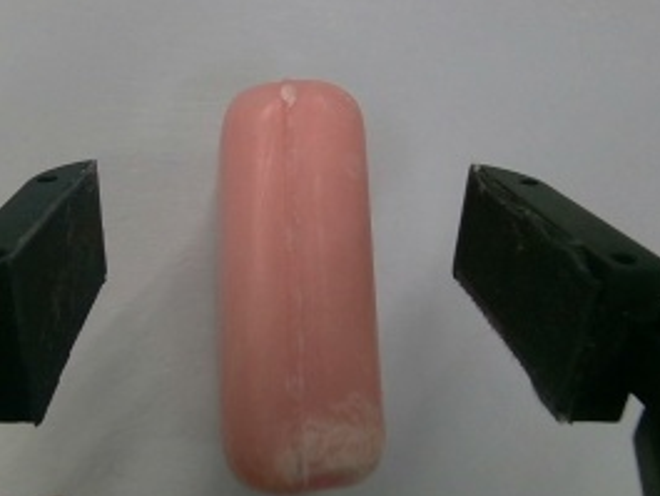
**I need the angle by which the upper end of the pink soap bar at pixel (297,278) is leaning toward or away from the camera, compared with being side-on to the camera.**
8 degrees away

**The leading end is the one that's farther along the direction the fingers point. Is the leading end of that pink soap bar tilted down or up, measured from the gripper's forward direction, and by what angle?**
58 degrees up

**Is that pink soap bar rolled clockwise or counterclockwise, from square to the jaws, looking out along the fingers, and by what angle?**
0 degrees

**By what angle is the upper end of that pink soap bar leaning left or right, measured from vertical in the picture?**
1 degree left

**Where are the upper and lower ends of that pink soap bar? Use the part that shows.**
(294,81) and (301,493)

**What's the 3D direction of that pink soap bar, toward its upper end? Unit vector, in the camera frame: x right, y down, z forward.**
[-0.03, -0.98, 0.18]

